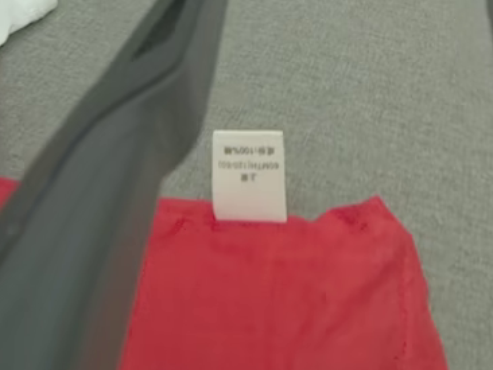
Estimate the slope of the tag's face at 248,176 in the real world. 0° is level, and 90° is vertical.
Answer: 54 degrees
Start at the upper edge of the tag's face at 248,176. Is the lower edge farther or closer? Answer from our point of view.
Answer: Farther
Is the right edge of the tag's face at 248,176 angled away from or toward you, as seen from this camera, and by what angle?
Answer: Toward by 3 degrees
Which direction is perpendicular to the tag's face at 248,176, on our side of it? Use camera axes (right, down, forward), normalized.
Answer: [-0.05, 0.30, -0.95]
